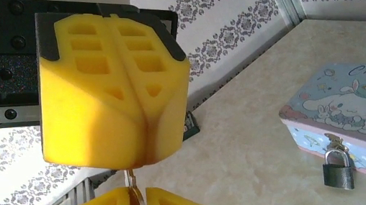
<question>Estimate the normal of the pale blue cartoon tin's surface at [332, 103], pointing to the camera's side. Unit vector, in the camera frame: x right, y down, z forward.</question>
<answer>[-0.53, -0.71, -0.47]</answer>
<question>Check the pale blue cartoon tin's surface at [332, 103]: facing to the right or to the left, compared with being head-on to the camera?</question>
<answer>Left</answer>
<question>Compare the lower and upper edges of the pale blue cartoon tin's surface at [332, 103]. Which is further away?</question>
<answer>Upper</answer>
